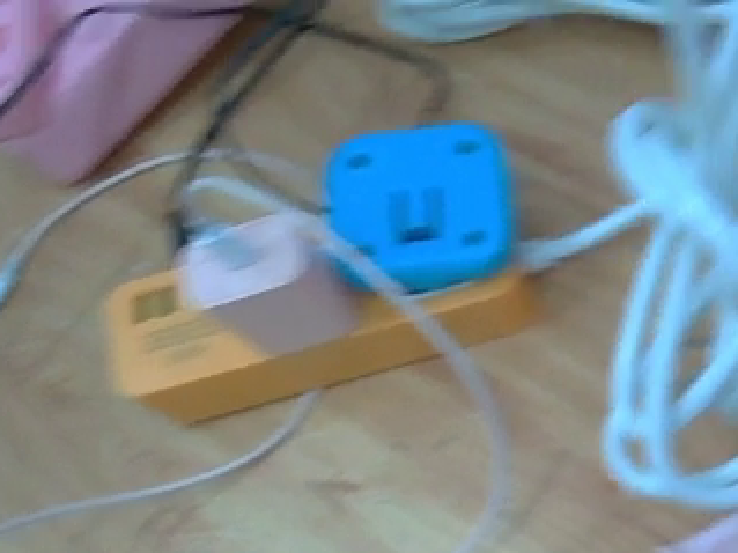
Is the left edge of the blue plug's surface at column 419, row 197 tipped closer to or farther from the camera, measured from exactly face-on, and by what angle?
Farther by 19 deg.
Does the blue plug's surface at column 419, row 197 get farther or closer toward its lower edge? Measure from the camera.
Closer.
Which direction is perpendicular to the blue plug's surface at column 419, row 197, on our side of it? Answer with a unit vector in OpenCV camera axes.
x=-0.34, y=-0.41, z=-0.85
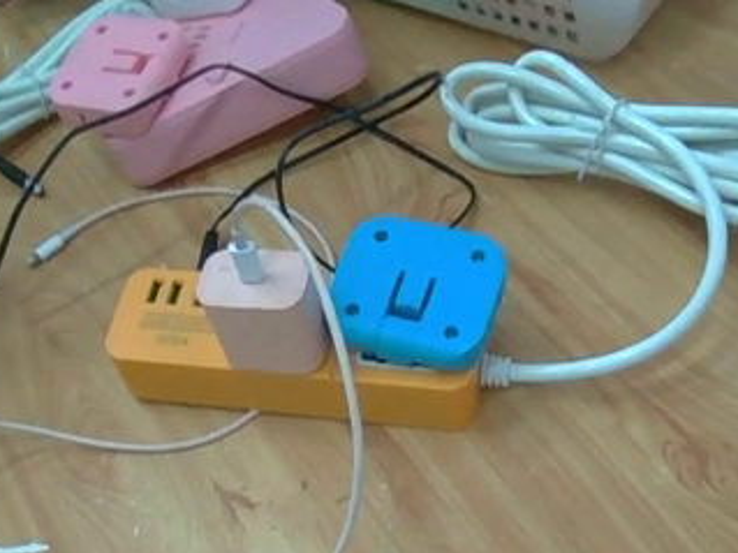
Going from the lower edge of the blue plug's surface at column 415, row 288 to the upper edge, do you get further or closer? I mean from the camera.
Further.
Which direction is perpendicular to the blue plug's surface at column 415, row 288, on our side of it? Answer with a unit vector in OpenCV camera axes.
x=-0.09, y=-0.56, z=-0.82
